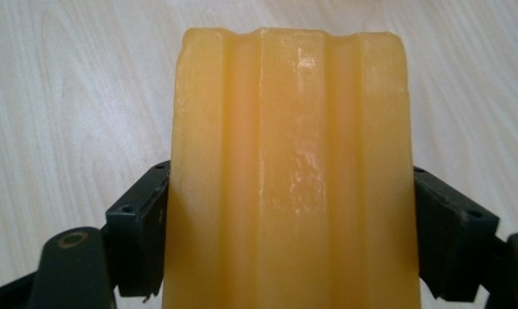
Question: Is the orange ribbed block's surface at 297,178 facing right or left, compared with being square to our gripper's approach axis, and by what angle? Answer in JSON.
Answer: {"direction": "none", "degrees": 0}

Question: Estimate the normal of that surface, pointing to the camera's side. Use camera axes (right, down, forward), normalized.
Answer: x=0.01, y=-0.15, z=-0.99

